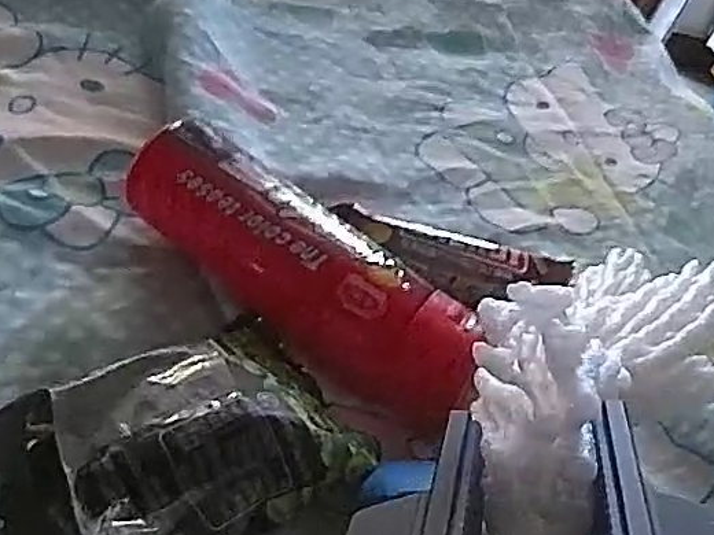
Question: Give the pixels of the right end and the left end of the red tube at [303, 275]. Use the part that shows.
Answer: [468, 398] and [143, 148]

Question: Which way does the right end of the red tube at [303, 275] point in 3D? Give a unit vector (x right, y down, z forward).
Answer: (0.79, 0.59, -0.16)

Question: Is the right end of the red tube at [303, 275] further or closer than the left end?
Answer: closer

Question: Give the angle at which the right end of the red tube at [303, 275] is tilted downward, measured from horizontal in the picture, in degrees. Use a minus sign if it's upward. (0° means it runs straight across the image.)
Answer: 38

